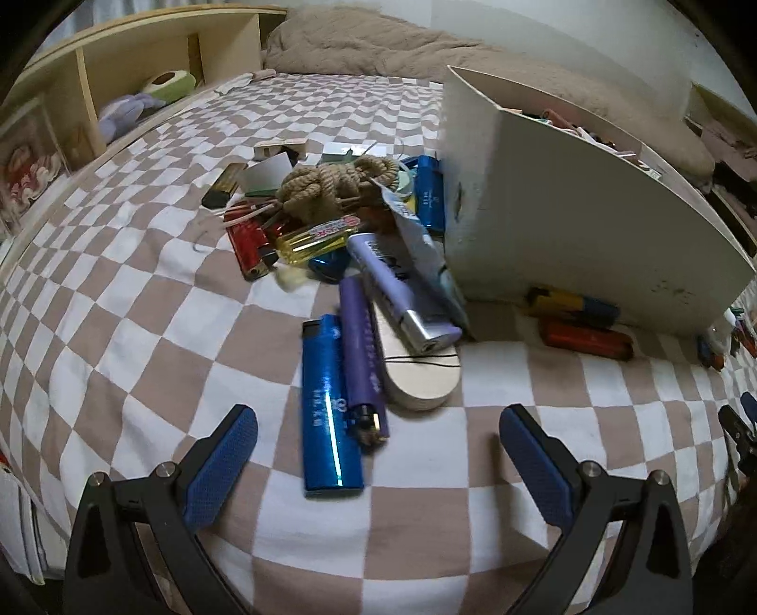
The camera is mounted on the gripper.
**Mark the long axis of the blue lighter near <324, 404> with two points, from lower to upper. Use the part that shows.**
<333, 493> and <320, 314>

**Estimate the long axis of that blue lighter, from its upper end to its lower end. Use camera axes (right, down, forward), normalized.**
[0.15, 0.76, -0.64]

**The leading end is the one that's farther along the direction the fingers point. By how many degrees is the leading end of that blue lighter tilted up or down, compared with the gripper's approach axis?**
38° up

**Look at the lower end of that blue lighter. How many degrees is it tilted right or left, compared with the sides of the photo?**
4° right

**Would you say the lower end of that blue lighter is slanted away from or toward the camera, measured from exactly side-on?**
toward the camera

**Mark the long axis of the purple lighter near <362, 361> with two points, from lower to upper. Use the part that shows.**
<372, 445> and <352, 276>

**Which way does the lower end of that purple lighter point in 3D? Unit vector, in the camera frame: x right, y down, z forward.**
[0.13, 0.77, -0.62]

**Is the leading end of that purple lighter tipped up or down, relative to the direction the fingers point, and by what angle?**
39° up

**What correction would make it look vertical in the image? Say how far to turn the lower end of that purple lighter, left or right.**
turn it 7° left

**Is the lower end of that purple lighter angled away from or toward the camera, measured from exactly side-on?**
toward the camera

